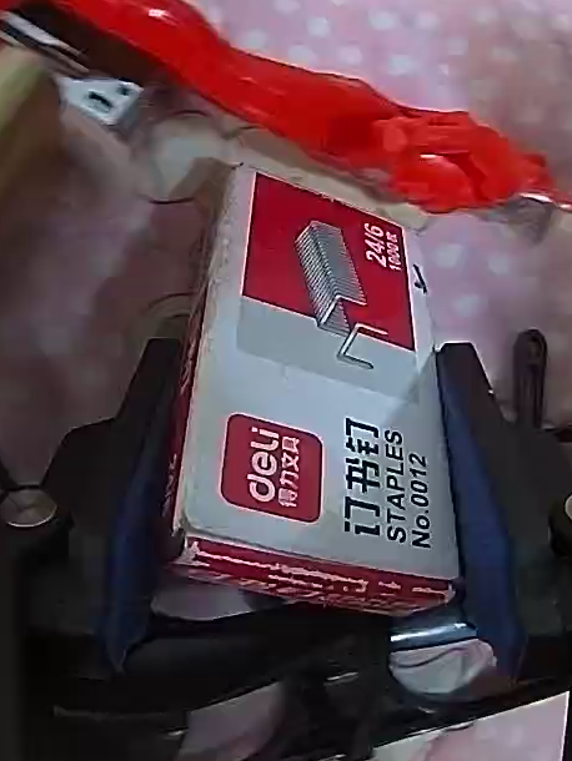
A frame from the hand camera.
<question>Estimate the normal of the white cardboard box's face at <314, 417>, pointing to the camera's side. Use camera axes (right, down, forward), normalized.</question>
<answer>[0.34, -0.49, -0.80]</answer>
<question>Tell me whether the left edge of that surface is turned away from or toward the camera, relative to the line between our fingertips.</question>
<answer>Toward.</answer>
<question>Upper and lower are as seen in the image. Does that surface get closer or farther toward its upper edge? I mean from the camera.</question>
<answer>Farther.</answer>
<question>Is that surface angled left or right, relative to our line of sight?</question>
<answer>Right.</answer>
